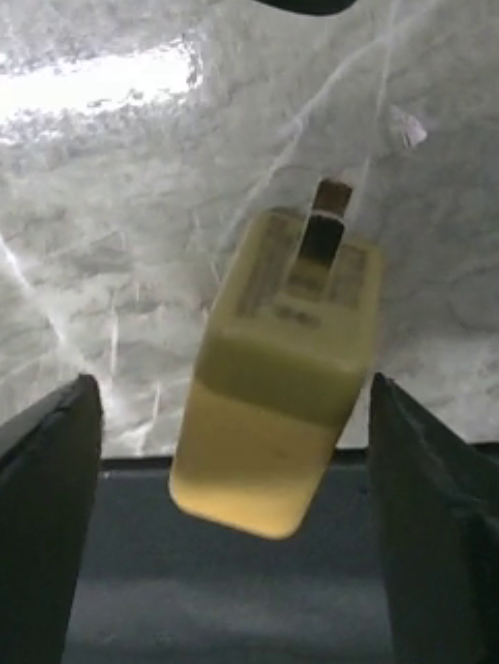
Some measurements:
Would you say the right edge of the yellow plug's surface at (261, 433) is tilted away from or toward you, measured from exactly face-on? Toward
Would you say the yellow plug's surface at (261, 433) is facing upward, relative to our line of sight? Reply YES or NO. NO
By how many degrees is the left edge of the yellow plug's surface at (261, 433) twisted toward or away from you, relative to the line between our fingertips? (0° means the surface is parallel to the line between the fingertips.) 11 deg away
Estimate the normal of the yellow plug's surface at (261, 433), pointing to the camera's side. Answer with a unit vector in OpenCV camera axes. (-0.21, 0.55, -0.81)
